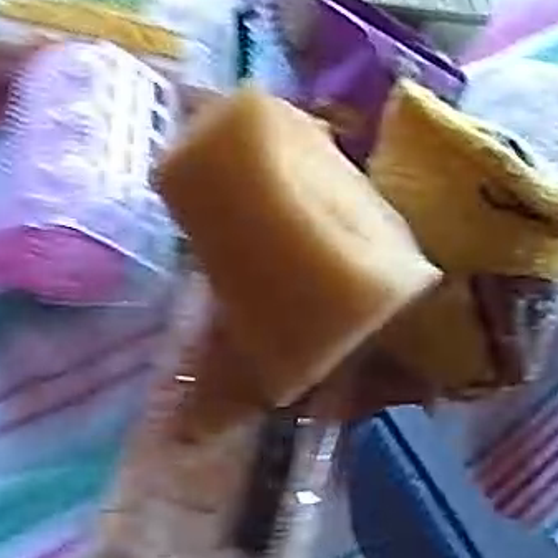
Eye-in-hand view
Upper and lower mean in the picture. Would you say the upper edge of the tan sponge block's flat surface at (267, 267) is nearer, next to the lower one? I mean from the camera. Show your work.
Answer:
Normal (right, down, forward): x=-0.39, y=0.16, z=-0.91
Result: Yep.
